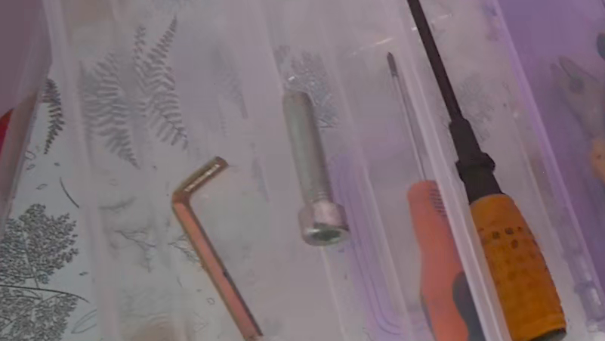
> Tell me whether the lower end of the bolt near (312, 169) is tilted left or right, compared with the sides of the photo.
Right
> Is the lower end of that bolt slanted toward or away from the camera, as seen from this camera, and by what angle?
30° toward
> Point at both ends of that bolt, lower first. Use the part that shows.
(328, 245) and (294, 90)
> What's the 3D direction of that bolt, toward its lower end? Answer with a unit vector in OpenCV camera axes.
x=0.13, y=0.86, z=-0.49
